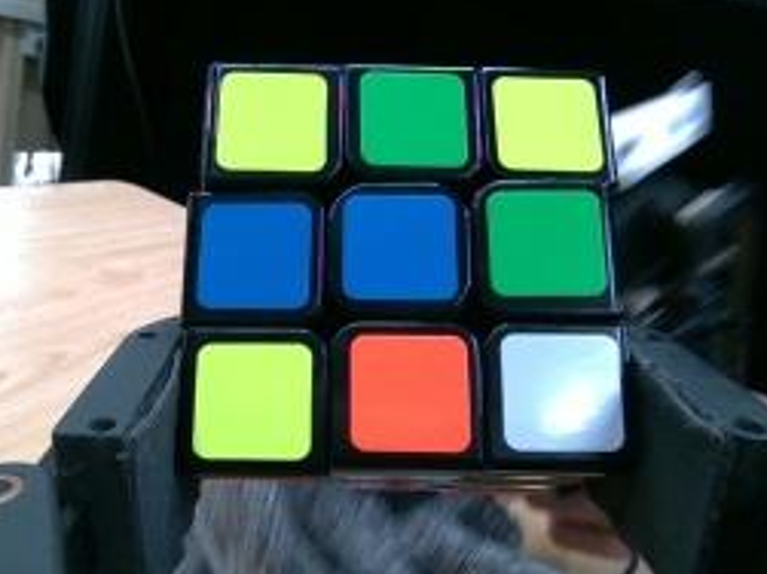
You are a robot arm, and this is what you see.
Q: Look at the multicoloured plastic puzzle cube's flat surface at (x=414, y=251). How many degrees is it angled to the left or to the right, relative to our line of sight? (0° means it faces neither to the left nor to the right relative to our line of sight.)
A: Right by 5 degrees
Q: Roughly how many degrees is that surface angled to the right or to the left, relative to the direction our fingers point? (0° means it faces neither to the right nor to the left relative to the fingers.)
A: Left by 3 degrees
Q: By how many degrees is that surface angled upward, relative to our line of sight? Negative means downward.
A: 23
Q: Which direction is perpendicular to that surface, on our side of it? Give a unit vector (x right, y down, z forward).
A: x=0.04, y=-0.35, z=-0.94
